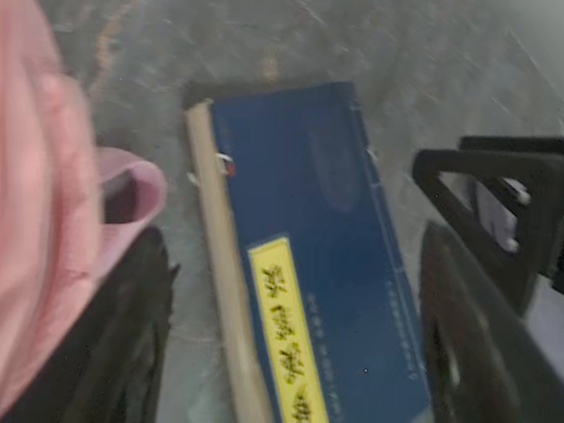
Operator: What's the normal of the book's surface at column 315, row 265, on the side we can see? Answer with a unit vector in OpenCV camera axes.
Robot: [0.57, -0.15, -0.80]
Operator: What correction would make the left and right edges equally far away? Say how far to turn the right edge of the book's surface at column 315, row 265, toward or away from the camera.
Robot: Turn it toward the camera by 38°.
